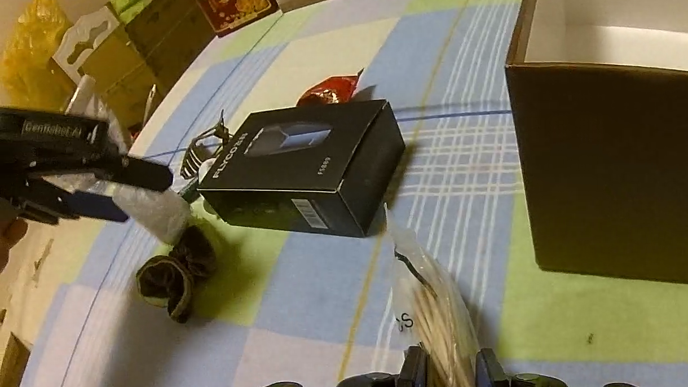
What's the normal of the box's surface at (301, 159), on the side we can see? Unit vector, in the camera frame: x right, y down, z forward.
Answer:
[-0.42, -0.62, -0.66]
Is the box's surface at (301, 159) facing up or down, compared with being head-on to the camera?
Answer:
Up
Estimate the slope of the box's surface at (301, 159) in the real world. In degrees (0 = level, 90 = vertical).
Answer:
0 degrees
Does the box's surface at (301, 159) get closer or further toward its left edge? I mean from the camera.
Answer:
Further
